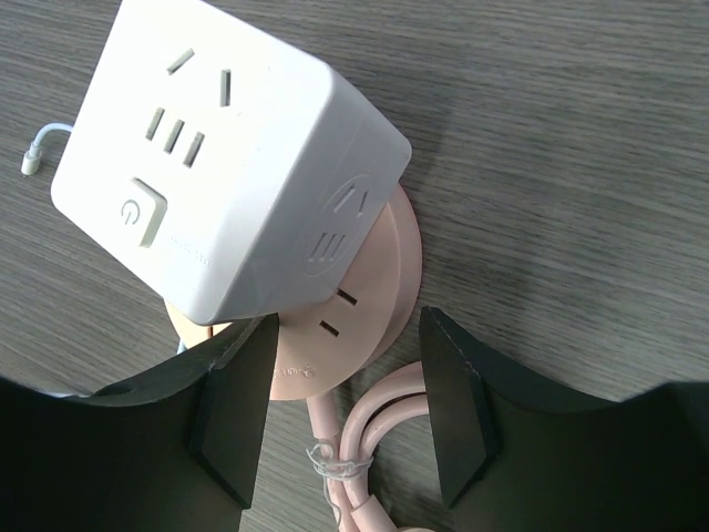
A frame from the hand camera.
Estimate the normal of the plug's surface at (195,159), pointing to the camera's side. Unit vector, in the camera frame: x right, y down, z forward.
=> x=-0.34, y=0.01, z=-0.94
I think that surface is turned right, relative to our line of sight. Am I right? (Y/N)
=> N
